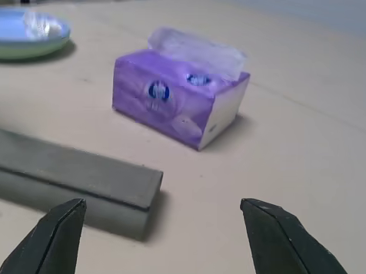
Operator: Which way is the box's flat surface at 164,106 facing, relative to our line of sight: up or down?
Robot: Down
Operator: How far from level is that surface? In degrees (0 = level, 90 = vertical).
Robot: 86°
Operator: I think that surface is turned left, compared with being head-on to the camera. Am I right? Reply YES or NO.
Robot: YES
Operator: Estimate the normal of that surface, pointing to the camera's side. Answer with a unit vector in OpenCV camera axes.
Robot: [-0.49, 0.30, -0.82]
